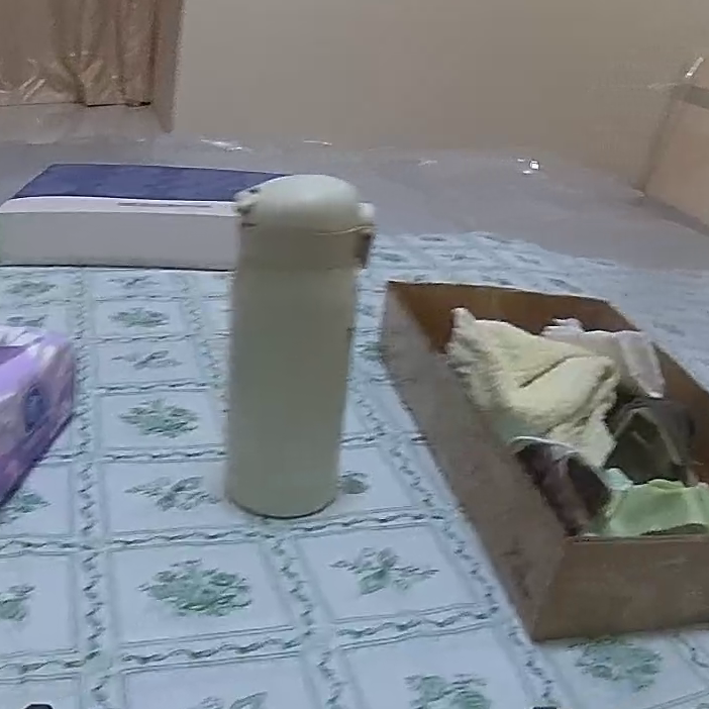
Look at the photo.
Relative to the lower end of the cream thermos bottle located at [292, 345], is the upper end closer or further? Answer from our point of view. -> Closer.
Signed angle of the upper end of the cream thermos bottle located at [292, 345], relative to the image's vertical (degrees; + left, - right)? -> -4
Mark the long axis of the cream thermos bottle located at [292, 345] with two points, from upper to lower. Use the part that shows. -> [304, 174] and [281, 516]
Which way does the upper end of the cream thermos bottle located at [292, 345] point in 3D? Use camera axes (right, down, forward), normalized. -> [0.10, -0.93, -0.36]
